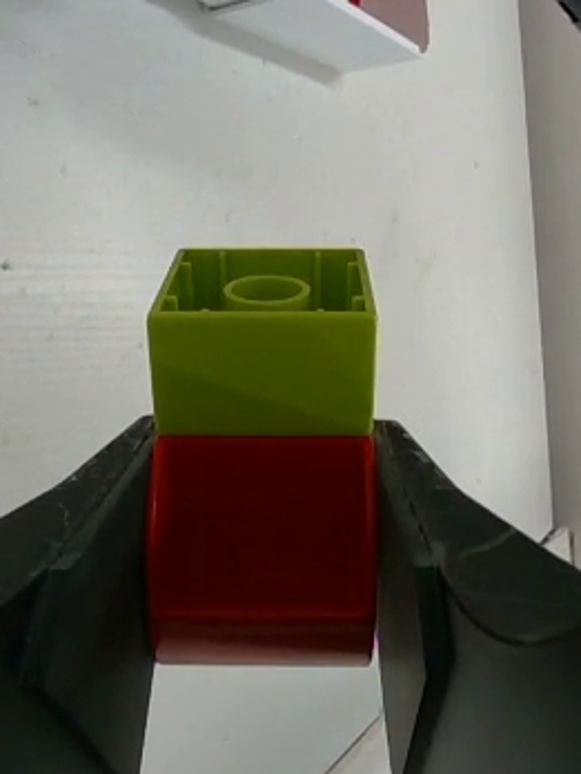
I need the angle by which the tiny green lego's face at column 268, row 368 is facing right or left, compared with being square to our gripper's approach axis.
2° right
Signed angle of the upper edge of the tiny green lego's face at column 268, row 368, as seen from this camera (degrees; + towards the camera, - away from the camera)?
21
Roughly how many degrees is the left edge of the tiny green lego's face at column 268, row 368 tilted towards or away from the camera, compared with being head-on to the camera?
2° away
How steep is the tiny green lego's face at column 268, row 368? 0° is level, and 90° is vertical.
64°
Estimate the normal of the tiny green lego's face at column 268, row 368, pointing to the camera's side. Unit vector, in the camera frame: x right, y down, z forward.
x=0.00, y=0.38, z=-0.92
